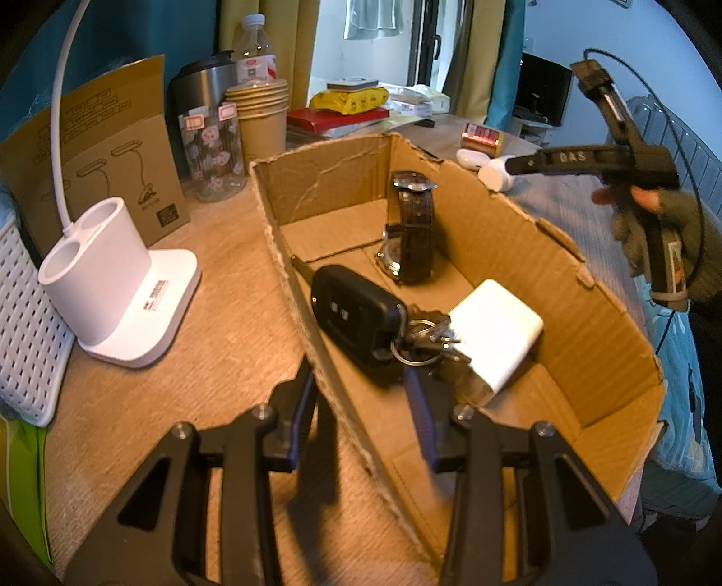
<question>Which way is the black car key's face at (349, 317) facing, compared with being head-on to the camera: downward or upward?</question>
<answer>down</answer>
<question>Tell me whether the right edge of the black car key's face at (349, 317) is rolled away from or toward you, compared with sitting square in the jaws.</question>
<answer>toward</answer>
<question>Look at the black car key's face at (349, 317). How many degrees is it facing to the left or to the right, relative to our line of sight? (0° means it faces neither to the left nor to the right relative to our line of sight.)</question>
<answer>left by 54 degrees</answer>
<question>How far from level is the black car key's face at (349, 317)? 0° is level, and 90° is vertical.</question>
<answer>67 degrees</answer>
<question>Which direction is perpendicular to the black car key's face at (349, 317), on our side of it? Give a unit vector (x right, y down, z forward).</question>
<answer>x=-0.77, y=0.09, z=-0.63</answer>
